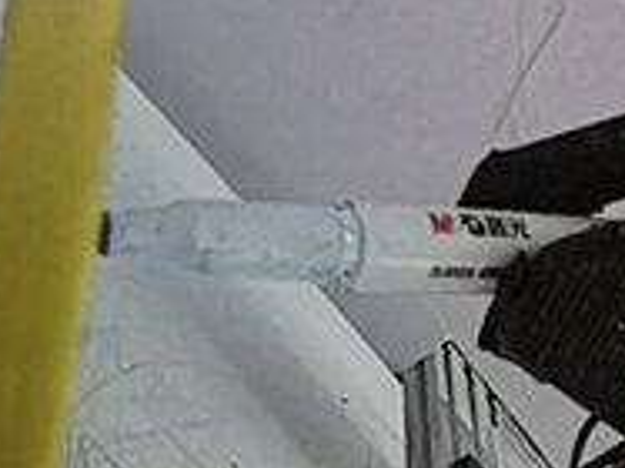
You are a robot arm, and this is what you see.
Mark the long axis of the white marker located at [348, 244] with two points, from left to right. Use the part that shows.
[102, 235] and [595, 254]
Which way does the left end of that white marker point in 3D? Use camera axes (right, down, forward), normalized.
(-0.92, -0.04, -0.40)
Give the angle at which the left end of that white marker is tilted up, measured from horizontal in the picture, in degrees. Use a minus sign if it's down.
2
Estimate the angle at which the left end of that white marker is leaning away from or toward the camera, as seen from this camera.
Toward the camera by 27 deg.
